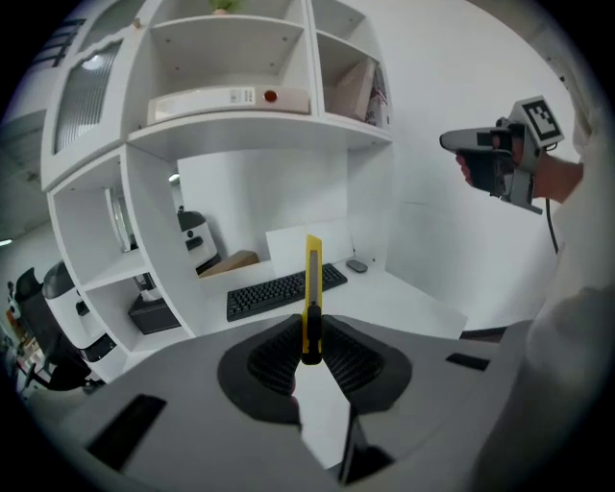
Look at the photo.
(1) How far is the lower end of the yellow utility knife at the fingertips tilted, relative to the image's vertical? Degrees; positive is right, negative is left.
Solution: -1
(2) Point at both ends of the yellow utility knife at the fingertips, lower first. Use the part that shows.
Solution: [311, 364] and [314, 235]
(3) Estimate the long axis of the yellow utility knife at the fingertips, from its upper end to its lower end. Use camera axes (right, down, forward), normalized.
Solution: [-0.03, 0.92, -0.39]
